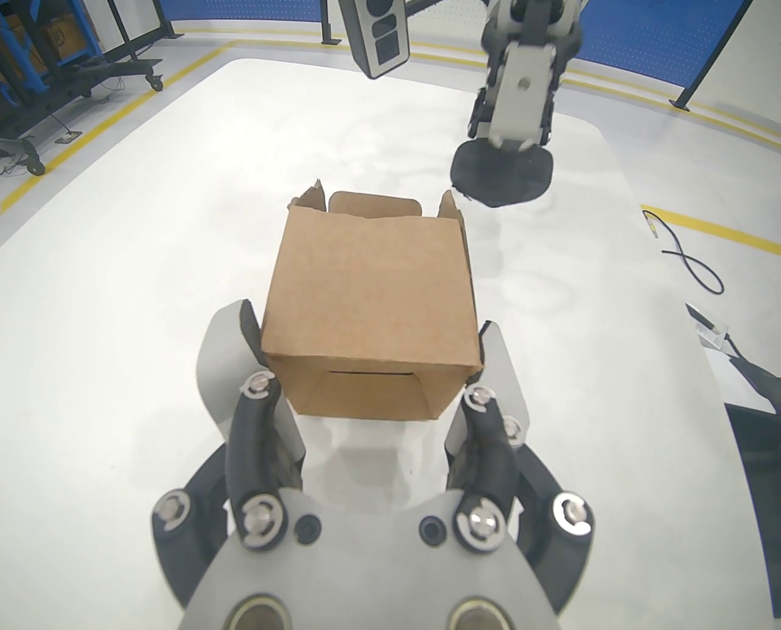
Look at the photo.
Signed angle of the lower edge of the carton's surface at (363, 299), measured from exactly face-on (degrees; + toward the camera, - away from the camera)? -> 38
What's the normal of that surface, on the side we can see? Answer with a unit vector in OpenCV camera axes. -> [0.10, -0.57, -0.81]
